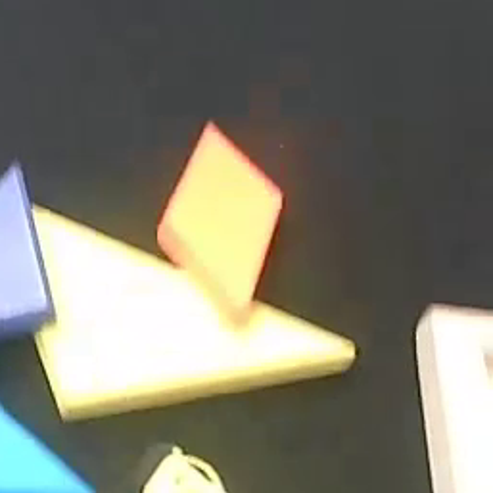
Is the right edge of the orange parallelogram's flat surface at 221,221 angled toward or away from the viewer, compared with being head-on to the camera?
Away.
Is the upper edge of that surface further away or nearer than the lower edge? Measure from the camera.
Further away.
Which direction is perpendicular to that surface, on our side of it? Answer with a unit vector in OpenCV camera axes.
[0.25, -0.72, -0.64]
